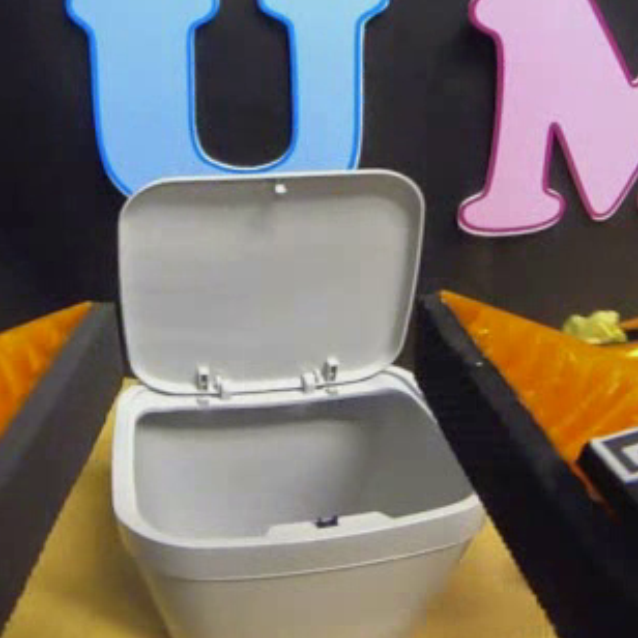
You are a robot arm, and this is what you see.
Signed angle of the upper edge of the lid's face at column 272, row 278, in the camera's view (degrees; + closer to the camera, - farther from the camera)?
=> 30
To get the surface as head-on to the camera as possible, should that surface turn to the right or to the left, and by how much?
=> turn it 16 deg left
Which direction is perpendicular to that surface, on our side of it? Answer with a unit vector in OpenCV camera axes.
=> (0.31, 0.54, -0.79)
